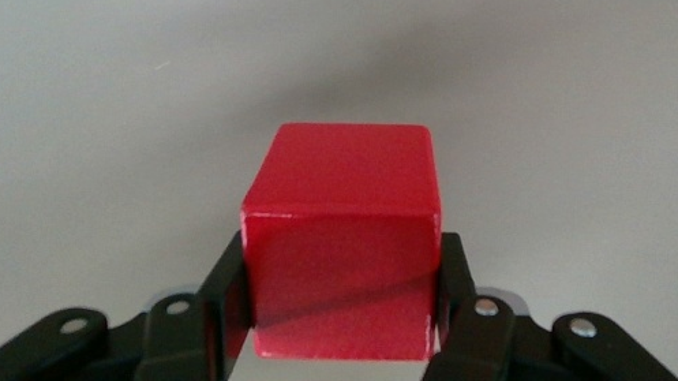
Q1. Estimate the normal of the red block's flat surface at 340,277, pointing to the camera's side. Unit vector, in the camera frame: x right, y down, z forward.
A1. x=-0.10, y=0.49, z=-0.86

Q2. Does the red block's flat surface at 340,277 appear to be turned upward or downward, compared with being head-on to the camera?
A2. downward

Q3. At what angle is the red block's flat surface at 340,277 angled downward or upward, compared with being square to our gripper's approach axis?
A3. 11 degrees downward

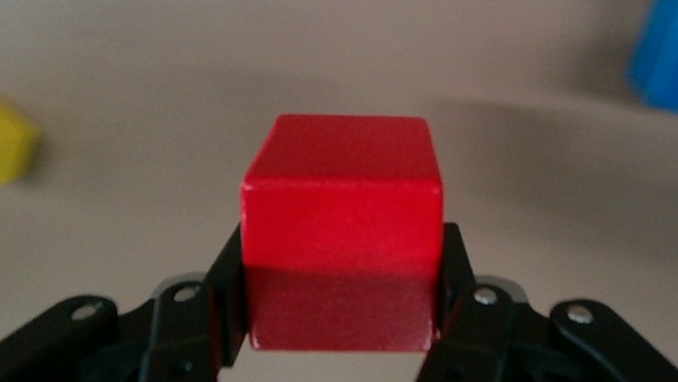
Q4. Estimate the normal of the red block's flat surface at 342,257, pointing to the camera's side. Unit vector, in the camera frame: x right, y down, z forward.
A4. x=-0.07, y=0.39, z=-0.92

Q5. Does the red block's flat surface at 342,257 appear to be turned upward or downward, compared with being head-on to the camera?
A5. downward

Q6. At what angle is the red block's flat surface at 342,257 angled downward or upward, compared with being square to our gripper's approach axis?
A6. 2 degrees downward

